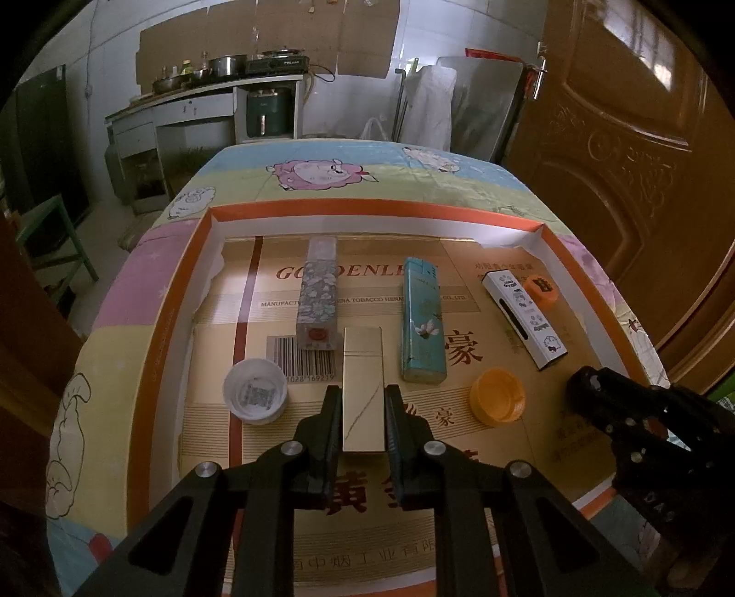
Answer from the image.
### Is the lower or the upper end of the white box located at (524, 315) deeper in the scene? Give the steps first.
Ends: upper (492, 268); lower (552, 363)
Axis, lower to upper (right, down, forward): x=-0.30, y=-0.75, z=0.59
Result: Upper.

